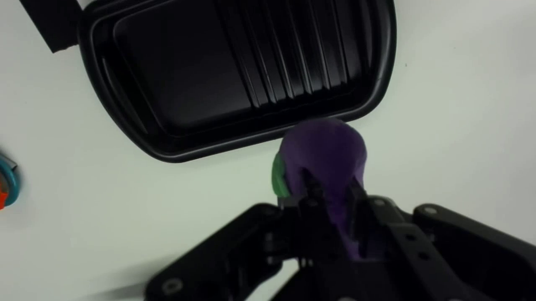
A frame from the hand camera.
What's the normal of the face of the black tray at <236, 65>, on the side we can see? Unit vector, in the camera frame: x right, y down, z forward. (-0.08, 0.50, -0.86)
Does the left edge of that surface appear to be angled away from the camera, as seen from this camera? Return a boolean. true
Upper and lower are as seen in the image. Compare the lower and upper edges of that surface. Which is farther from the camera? the lower edge
